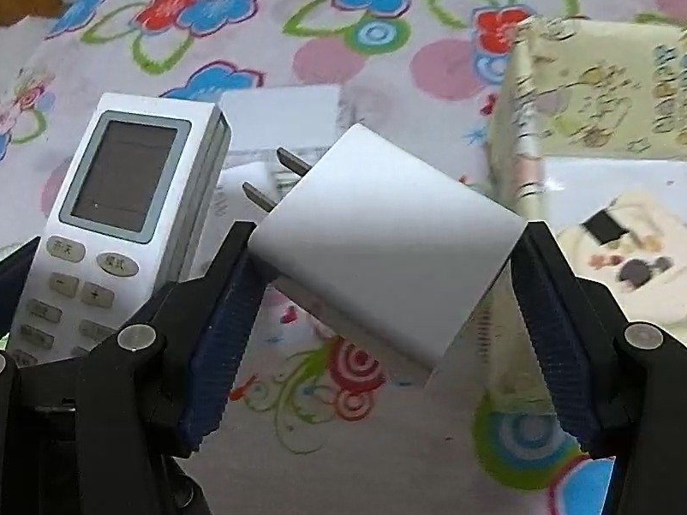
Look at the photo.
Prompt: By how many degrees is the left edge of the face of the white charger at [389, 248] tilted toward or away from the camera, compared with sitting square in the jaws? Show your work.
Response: Normal (right, down, forward): [-0.08, -0.37, -0.93]
Line between the fingertips: [1.00, 0.01, -0.08]
Result: 0 deg.

